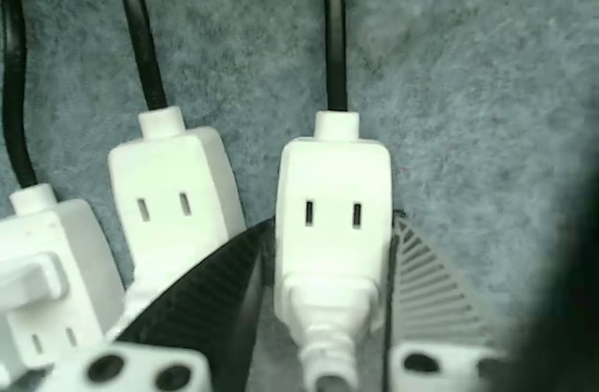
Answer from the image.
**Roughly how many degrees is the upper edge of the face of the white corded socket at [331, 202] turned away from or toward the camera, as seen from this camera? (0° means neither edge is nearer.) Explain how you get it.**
Normal (right, down, forward): (-0.05, 0.10, -0.99)
Result: 6° toward.

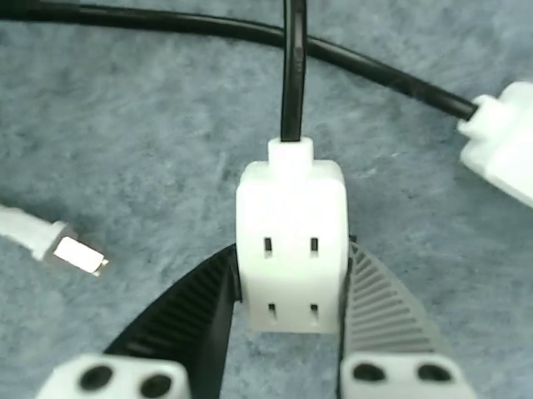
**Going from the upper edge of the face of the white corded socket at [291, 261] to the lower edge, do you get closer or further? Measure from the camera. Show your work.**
Normal (right, down, forward): (-0.14, 0.33, -0.93)
Result: Further.

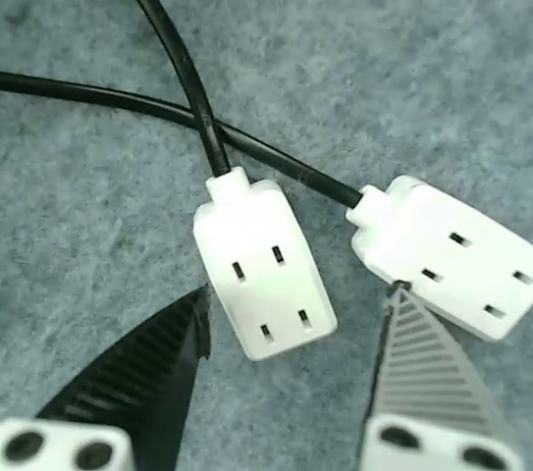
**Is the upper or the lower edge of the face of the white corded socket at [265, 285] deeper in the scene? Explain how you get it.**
Normal (right, down, forward): (0.08, 0.31, -0.95)
Result: Lower.

